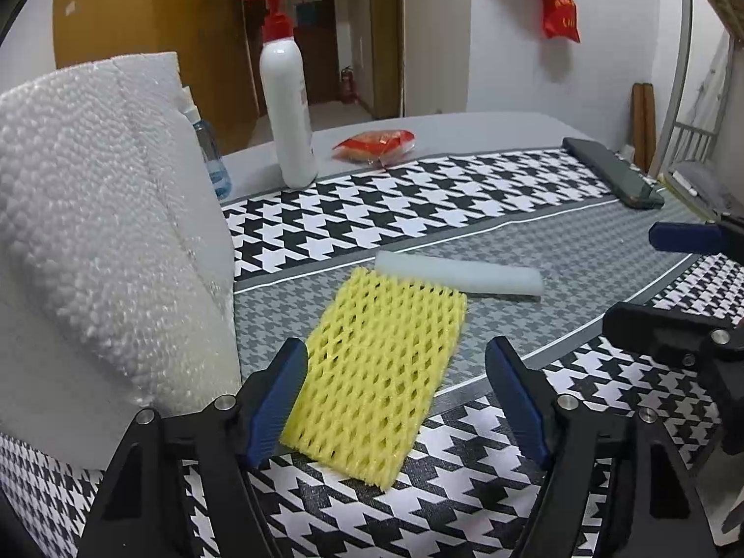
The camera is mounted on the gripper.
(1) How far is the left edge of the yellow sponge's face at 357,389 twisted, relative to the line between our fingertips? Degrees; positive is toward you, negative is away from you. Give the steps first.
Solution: Normal (right, down, forward): x=-0.05, y=-0.69, z=-0.72
Line between the fingertips: x=1.00, y=0.01, z=-0.06
Result: -1
